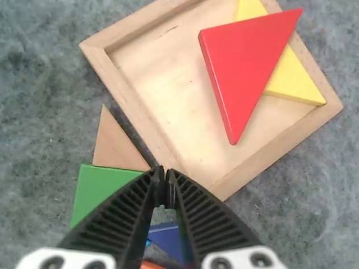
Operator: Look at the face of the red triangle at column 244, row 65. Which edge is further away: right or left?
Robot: right
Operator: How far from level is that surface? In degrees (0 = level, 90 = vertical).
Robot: 1 degree
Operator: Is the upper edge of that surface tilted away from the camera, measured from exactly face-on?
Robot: yes
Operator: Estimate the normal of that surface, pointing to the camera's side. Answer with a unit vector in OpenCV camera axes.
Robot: (0.19, -0.07, -0.98)
